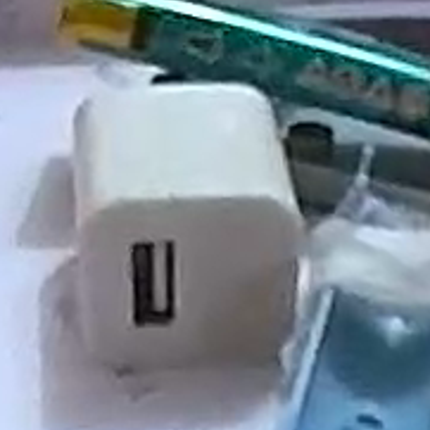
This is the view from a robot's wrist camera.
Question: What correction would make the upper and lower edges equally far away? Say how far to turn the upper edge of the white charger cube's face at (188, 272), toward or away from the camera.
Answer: turn it 30° away from the camera

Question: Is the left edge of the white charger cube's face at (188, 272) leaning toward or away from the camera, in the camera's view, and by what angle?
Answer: 2° toward

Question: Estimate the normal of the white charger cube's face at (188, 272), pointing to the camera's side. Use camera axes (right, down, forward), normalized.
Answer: x=0.04, y=0.46, z=-0.88

